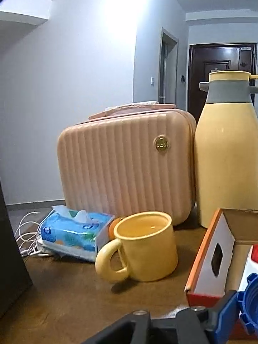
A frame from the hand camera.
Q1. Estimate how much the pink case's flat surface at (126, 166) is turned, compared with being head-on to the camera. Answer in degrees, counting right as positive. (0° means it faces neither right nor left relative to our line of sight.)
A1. -23

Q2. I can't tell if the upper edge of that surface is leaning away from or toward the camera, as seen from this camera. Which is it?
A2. Toward

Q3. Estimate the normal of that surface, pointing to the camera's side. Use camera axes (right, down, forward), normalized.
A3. [-0.37, 0.24, -0.90]

